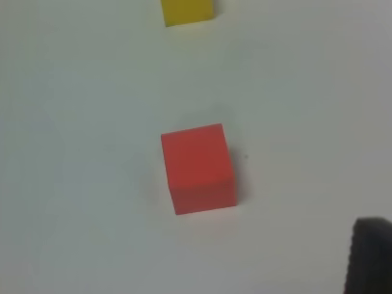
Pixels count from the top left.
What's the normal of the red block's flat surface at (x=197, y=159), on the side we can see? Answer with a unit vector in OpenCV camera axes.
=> (-0.05, -0.53, -0.85)
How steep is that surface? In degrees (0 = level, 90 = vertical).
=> 1 degree
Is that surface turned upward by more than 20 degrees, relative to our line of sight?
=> yes
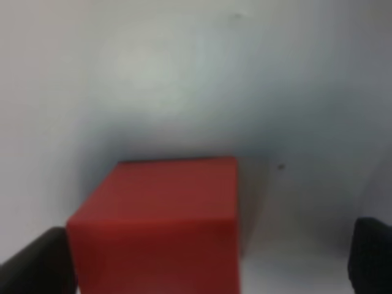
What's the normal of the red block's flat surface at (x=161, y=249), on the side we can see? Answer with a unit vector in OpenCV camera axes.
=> (-0.09, 0.33, -0.94)
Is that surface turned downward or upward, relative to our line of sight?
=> down
